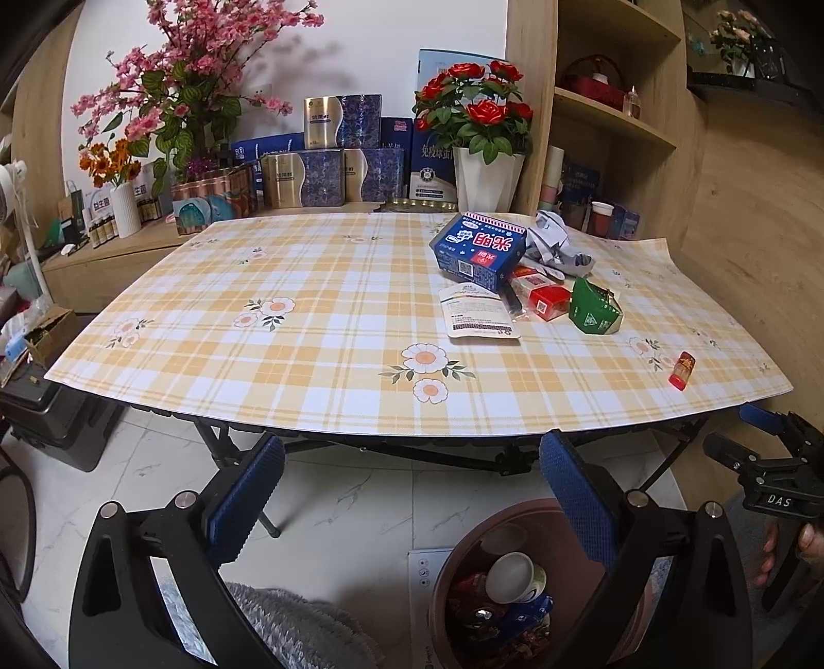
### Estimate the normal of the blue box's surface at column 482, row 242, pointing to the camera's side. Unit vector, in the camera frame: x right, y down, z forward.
x=-0.21, y=-0.51, z=-0.84

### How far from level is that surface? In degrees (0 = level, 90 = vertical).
28°.

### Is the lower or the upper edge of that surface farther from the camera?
The upper edge.

